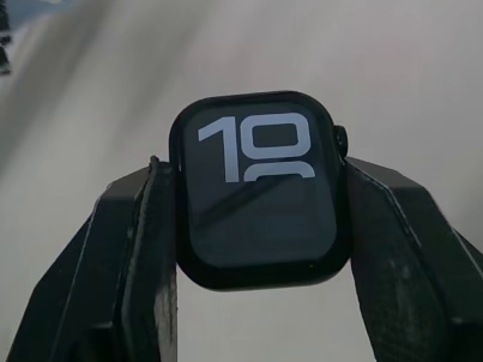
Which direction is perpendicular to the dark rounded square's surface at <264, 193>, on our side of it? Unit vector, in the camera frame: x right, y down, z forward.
(0.03, -0.37, -0.93)
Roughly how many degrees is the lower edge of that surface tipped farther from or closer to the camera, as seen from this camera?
20 deg closer
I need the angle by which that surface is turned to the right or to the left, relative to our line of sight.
4 deg right
